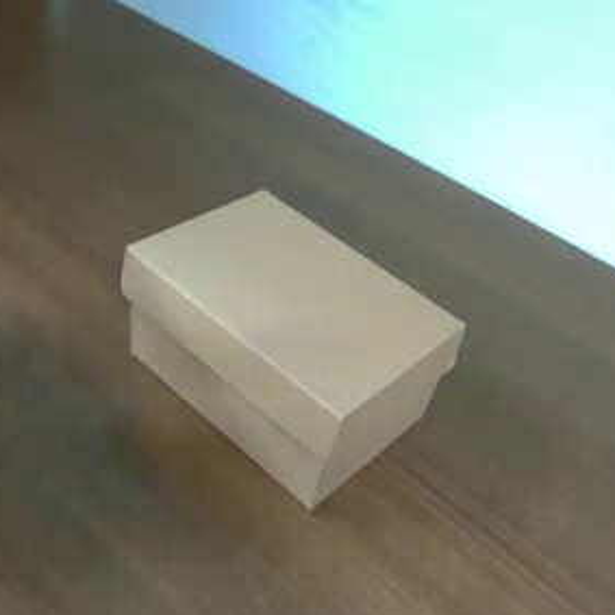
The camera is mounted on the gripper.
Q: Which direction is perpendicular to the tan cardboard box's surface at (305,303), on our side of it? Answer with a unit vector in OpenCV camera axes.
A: [0.18, -0.75, -0.64]
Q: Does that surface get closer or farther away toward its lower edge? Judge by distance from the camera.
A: Closer.
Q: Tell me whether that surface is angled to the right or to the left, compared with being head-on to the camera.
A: Right.
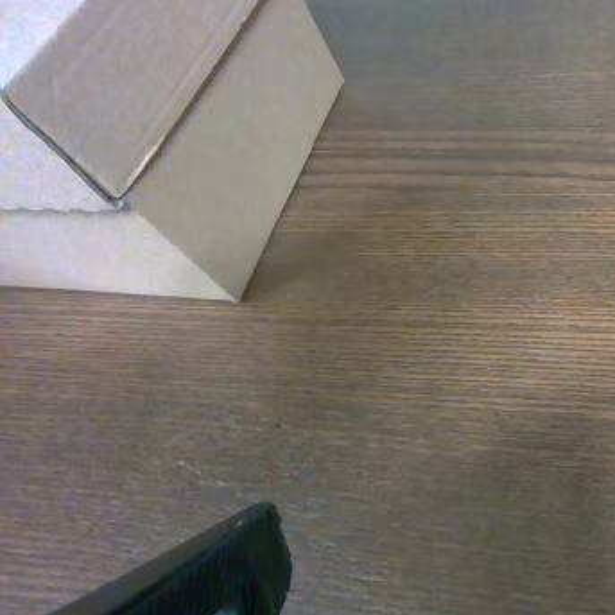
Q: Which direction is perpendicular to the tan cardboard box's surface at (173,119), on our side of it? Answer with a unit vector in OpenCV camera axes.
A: [0.84, 0.10, -0.54]
